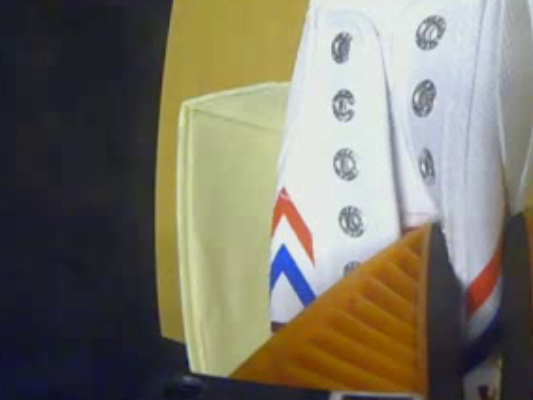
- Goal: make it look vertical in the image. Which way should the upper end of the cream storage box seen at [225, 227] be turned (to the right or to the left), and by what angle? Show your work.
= Ends: upper [233, 75]; lower [231, 376]
Result: 0°
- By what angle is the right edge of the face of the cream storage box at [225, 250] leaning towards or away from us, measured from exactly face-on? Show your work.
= Normal (right, down, forward): [0.52, -0.02, -0.86]
Result: 27° away
